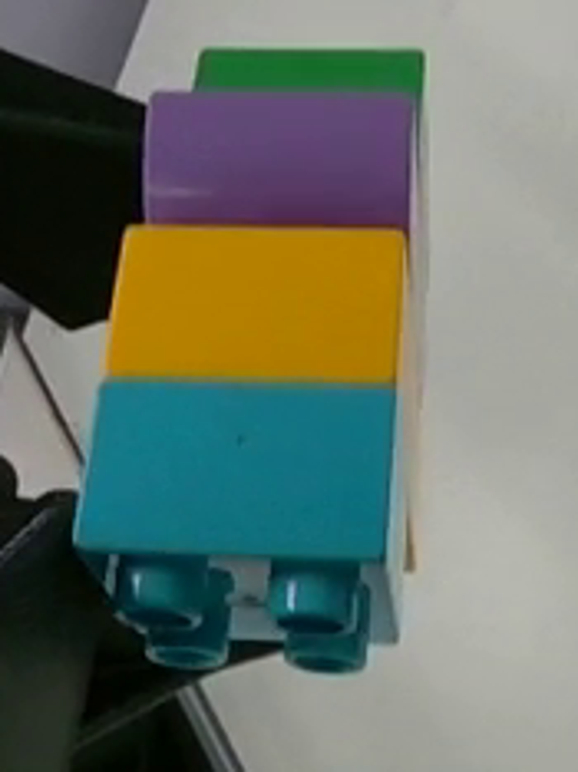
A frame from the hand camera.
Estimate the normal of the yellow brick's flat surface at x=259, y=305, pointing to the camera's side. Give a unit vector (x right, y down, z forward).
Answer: x=-0.16, y=-0.45, z=-0.88
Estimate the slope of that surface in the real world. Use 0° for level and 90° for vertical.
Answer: 48°
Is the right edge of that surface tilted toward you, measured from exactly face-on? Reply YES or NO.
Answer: YES
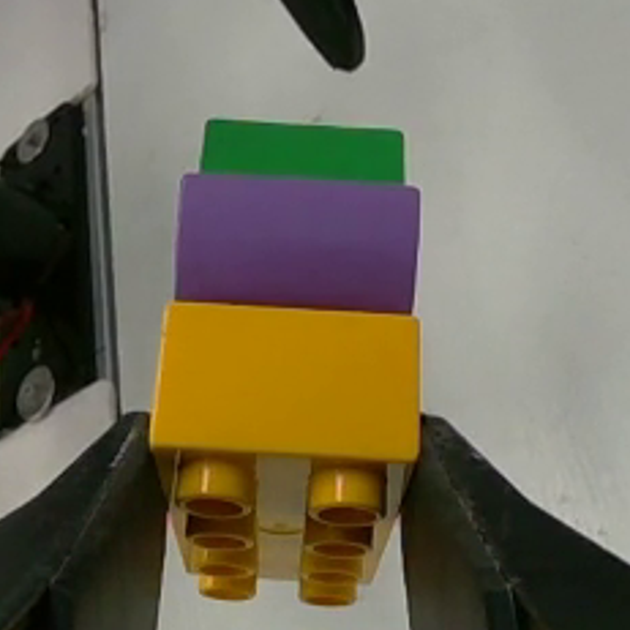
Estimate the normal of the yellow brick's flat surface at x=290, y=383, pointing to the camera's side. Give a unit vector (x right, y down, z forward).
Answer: x=0.03, y=-0.39, z=-0.92
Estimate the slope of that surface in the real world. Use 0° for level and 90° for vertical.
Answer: 40°
